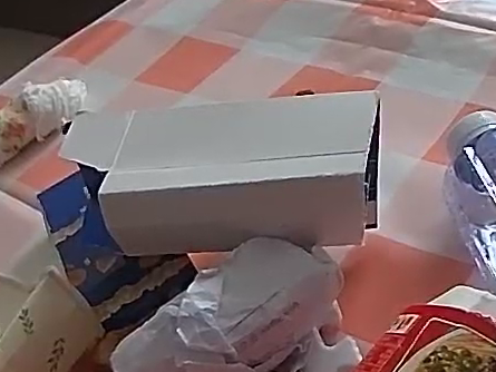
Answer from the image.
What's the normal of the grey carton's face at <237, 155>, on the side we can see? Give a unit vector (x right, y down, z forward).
(-0.22, -0.72, -0.66)
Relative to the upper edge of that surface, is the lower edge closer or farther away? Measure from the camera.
closer
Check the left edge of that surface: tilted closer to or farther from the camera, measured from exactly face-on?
farther
